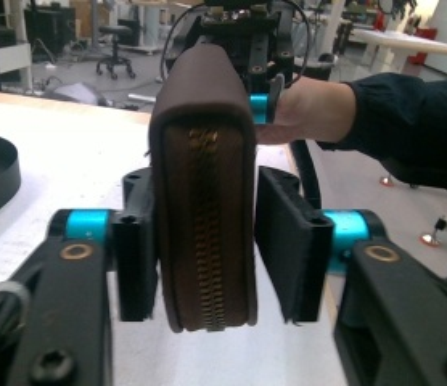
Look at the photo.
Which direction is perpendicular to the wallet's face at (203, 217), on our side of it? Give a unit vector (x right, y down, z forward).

(0.10, 0.35, -0.93)

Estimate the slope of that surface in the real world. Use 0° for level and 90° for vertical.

80 degrees.

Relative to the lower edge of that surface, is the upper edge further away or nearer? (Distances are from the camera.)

Nearer.

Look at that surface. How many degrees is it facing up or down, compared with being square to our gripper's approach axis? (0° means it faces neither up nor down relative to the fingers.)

3 degrees down.

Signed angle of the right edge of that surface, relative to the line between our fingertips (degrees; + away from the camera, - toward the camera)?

-1

